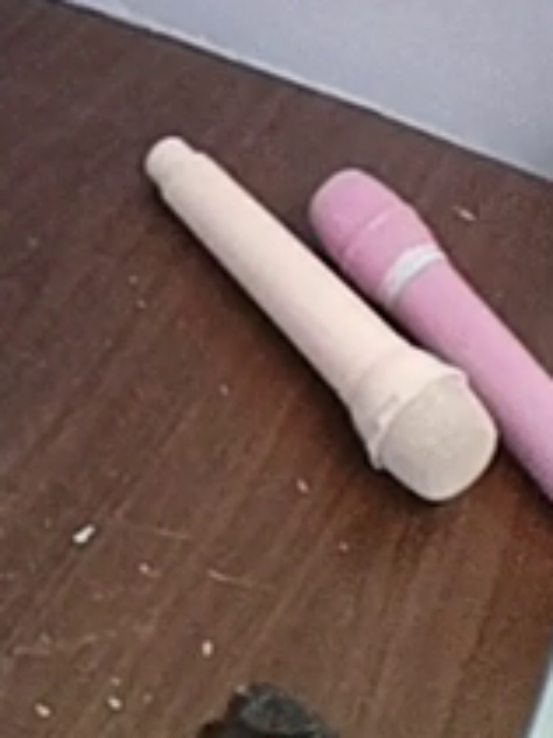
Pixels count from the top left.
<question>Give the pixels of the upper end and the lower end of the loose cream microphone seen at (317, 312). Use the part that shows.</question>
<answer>(155, 145) and (473, 485)</answer>
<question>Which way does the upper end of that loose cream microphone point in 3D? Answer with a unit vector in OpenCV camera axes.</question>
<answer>(-0.54, -0.62, 0.57)</answer>
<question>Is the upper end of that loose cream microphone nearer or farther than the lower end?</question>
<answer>farther</answer>
